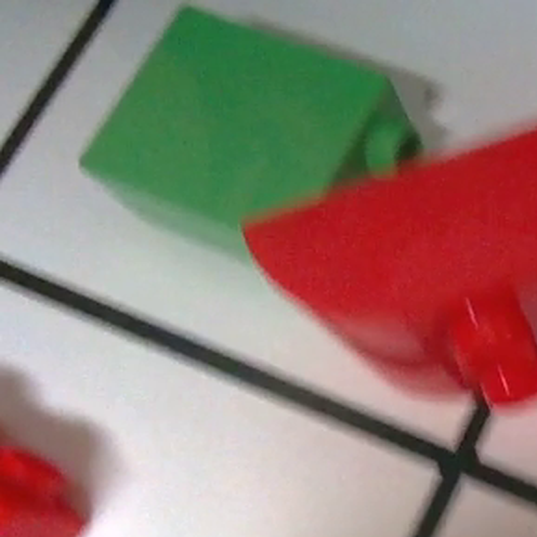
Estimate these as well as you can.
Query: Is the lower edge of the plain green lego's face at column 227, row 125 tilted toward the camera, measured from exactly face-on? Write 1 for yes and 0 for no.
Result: 1
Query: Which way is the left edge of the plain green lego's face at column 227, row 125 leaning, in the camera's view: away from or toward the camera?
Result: Away from the camera
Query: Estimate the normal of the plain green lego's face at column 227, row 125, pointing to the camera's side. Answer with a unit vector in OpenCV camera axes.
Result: [-0.45, -0.42, -0.78]
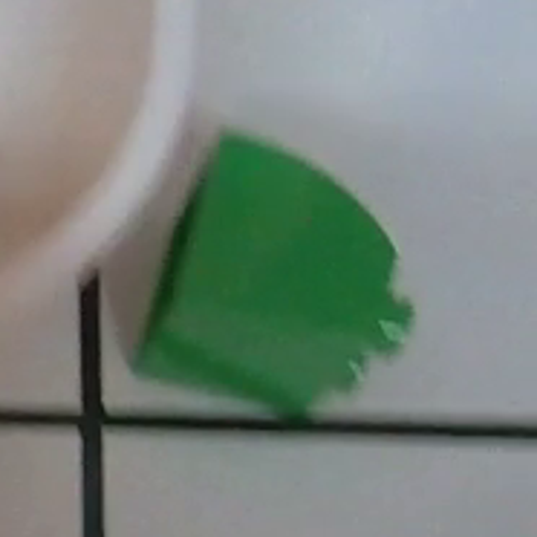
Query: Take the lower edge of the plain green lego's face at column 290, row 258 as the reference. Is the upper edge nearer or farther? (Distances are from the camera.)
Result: Farther
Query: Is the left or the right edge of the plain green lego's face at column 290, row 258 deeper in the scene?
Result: The right edge
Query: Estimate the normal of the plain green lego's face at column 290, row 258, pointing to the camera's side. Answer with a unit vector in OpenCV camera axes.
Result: [0.28, -0.40, -0.88]
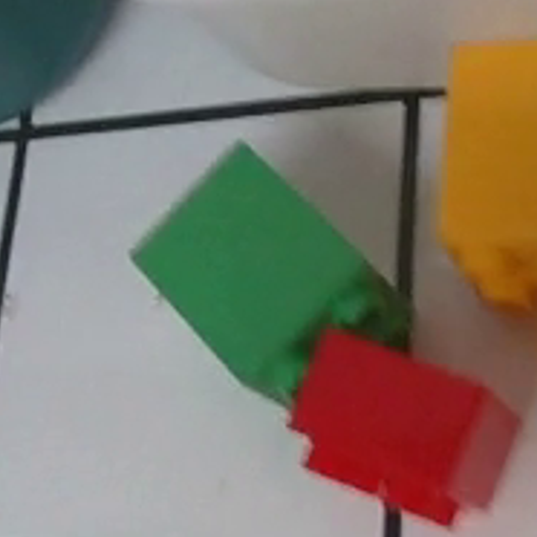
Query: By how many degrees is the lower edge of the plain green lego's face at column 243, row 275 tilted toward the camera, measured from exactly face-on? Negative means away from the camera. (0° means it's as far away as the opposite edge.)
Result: 19
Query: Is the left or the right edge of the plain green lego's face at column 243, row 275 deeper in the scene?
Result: The left edge
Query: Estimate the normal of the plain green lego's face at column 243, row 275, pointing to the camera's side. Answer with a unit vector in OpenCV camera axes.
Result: [-0.39, -0.30, -0.87]
